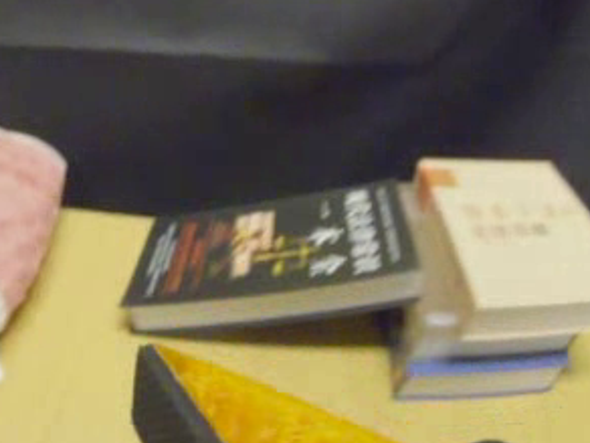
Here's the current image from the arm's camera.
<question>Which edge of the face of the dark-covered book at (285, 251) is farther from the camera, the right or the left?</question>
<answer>left</answer>
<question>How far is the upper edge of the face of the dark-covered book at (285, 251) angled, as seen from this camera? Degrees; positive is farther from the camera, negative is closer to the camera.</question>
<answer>51</answer>
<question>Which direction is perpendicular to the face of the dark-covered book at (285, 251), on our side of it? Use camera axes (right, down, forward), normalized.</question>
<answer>[-0.20, -0.79, -0.58]</answer>
